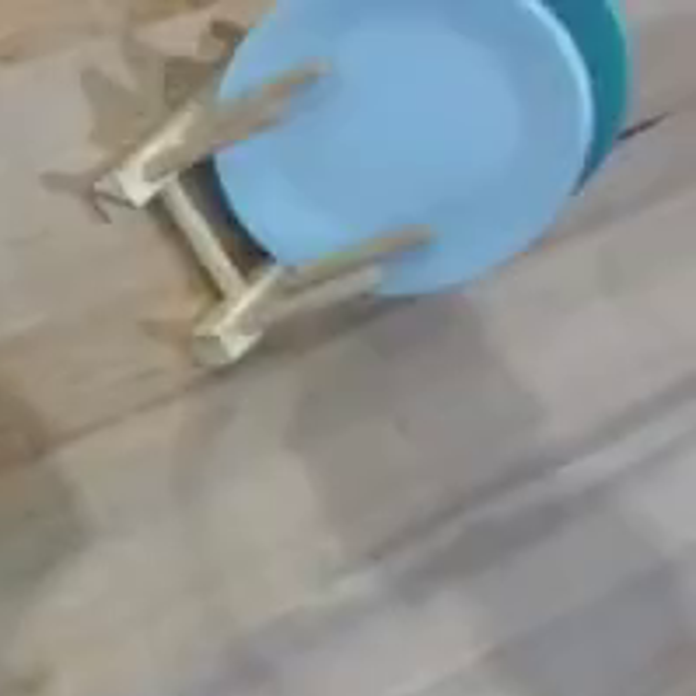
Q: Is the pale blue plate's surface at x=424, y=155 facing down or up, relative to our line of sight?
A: down
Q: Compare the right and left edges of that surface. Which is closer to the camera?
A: right
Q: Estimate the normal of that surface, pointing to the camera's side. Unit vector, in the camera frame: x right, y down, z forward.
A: x=-0.38, y=0.47, z=-0.79
